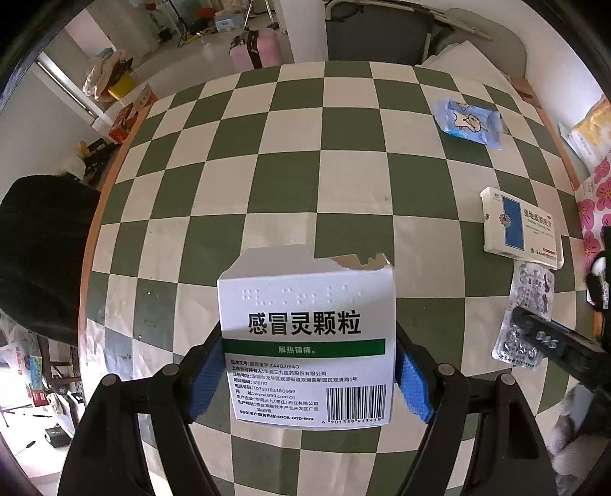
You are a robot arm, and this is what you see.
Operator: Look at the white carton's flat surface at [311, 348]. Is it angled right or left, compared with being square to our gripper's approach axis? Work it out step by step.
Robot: Normal (right, down, forward): [-0.15, -0.11, -0.98]
Fingers: [-0.01, -0.22, 0.98]
Result: left
